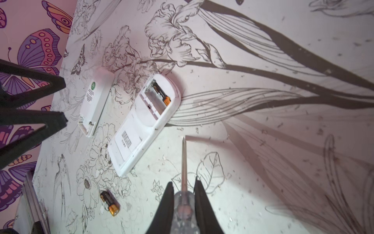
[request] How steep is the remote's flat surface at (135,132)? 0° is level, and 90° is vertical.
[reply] 1 degree
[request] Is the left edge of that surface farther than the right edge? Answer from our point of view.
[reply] Yes
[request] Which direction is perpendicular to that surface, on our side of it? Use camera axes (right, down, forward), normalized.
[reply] [-0.51, -0.10, -0.86]
